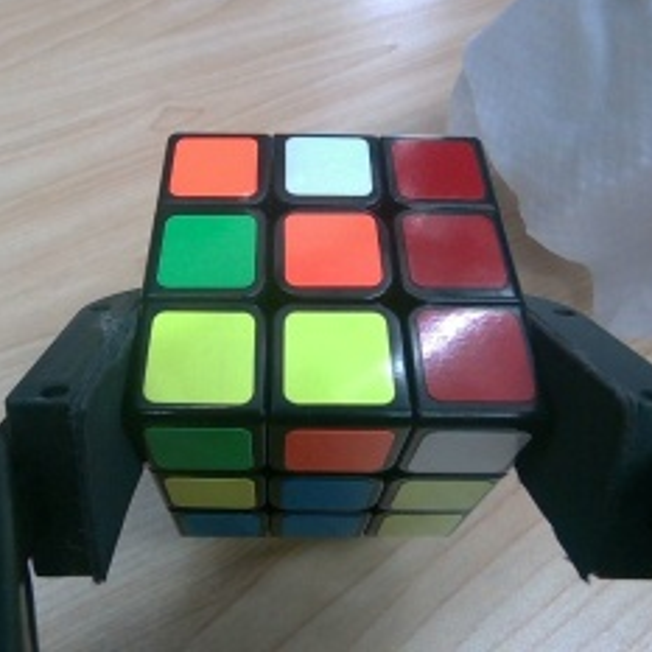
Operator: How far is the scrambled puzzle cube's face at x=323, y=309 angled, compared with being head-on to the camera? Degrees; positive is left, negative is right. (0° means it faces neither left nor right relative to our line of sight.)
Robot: -6
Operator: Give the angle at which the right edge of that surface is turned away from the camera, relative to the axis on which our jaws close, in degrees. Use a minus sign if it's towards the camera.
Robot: 1
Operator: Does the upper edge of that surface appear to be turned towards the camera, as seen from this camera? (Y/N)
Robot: N
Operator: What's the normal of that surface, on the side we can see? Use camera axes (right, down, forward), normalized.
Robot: [0.09, -0.52, -0.85]
